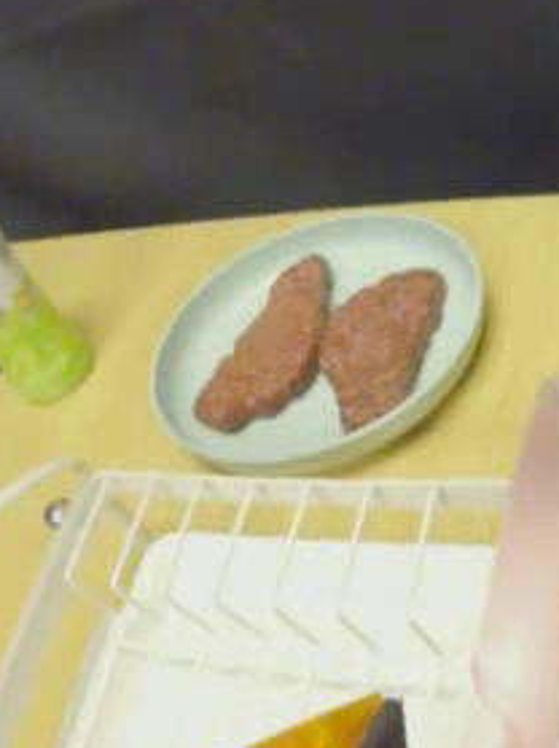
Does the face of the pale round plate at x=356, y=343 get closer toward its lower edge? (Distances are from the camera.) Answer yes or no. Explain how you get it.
Normal (right, down, forward): [-0.42, -0.67, -0.61]
Result: yes
